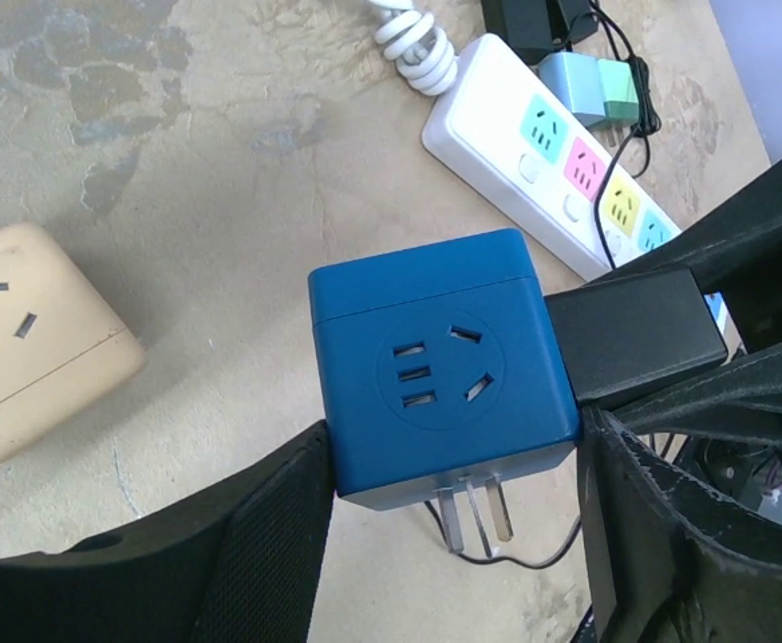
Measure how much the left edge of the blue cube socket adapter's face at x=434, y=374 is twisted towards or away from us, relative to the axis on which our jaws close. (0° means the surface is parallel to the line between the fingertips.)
4 degrees towards

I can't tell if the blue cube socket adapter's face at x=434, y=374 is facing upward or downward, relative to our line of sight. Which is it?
up

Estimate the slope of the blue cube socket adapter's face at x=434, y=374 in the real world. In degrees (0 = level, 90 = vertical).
37 degrees

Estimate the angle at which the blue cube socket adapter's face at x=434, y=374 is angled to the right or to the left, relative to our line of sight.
1 degree left

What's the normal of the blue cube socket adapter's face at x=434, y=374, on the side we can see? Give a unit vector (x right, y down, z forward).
x=-0.08, y=-0.35, z=-0.93

